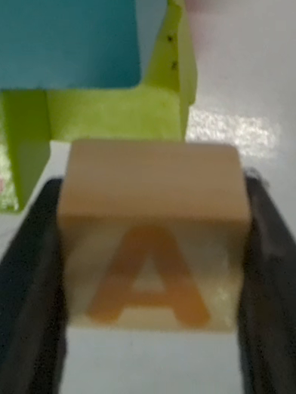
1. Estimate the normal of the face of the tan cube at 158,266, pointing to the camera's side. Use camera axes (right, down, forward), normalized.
(0.00, 0.71, -0.70)
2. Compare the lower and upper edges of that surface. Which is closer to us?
The upper edge.
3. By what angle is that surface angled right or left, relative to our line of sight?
Right by 1°.
